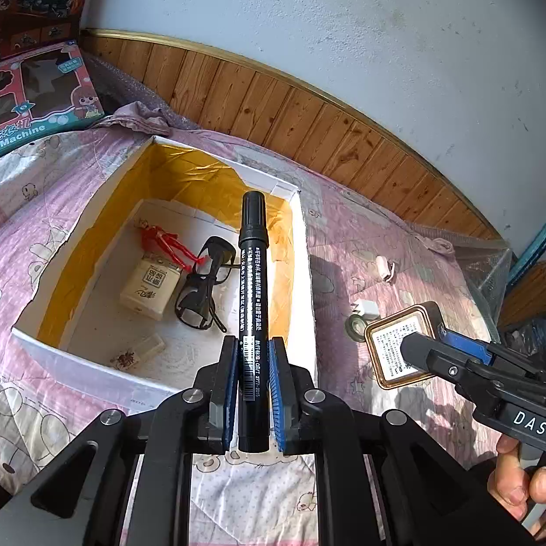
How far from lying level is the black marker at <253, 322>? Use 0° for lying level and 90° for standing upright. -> 14 deg.
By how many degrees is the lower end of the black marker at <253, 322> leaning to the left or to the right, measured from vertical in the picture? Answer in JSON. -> {"direction": "none", "degrees": 0}
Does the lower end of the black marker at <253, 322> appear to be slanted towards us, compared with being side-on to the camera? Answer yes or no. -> Yes.
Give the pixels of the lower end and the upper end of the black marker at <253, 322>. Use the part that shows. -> <254, 452> and <252, 190>
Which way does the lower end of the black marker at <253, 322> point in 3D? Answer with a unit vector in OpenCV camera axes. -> x=0.04, y=0.91, z=-0.41
